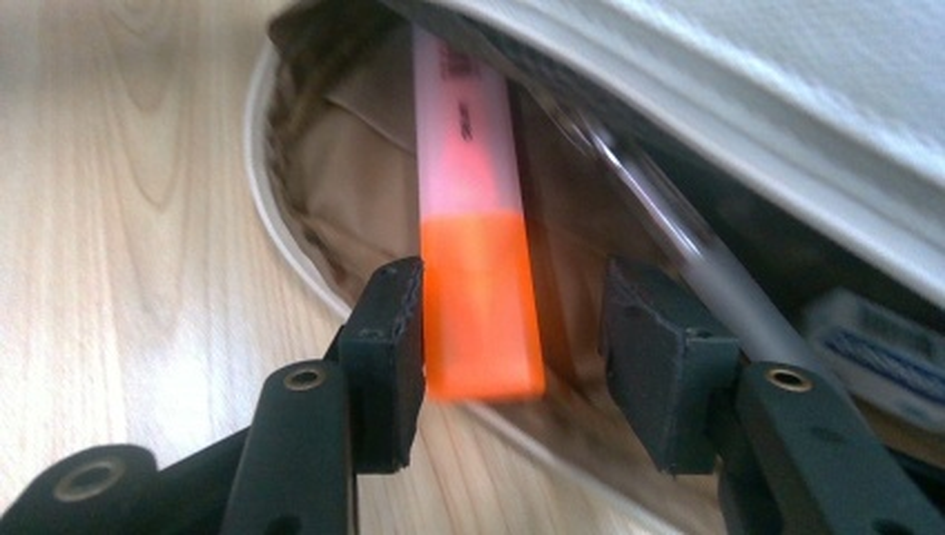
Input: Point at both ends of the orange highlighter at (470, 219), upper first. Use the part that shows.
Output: (448, 26) and (491, 400)
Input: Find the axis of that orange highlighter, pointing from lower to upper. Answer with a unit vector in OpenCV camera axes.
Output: x=-0.10, y=-0.93, z=0.36
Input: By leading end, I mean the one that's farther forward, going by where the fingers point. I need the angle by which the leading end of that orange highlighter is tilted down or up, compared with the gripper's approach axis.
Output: up by 52 degrees
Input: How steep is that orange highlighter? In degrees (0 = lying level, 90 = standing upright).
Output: 3 degrees
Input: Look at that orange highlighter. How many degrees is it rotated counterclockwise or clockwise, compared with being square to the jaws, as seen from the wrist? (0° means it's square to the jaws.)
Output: counterclockwise by 8 degrees
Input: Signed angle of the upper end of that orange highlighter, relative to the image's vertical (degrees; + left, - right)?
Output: 7
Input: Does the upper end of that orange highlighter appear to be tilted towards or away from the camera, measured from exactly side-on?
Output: away
